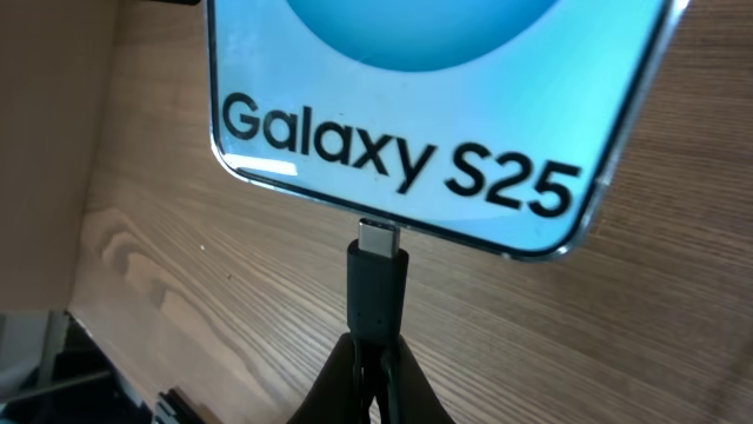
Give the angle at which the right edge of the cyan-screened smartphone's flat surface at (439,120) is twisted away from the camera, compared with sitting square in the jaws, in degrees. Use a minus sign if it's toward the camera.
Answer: -22
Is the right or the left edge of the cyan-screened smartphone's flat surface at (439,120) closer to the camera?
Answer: Right.
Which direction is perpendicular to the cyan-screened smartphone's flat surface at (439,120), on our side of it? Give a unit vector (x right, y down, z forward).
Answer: (-0.38, 0.26, -0.89)
